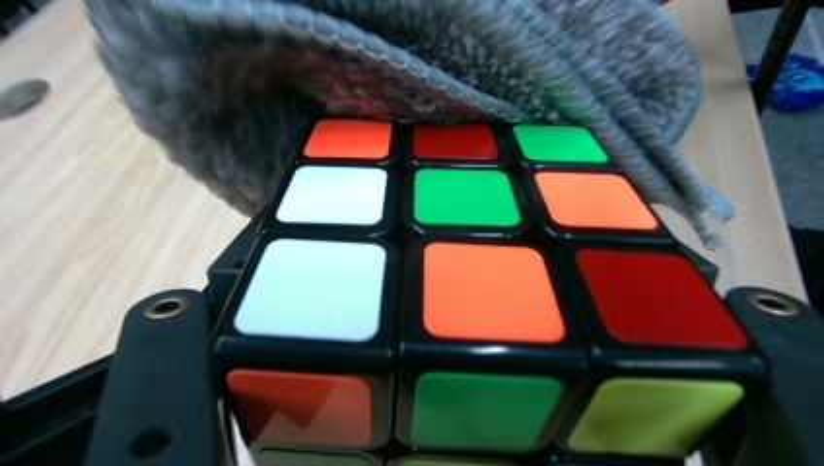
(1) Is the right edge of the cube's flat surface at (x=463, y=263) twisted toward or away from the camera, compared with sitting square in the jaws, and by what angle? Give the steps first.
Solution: Normal (right, down, forward): x=0.01, y=-0.72, z=-0.69
Line between the fingertips: x=1.00, y=0.00, z=0.00
Result: 1° away
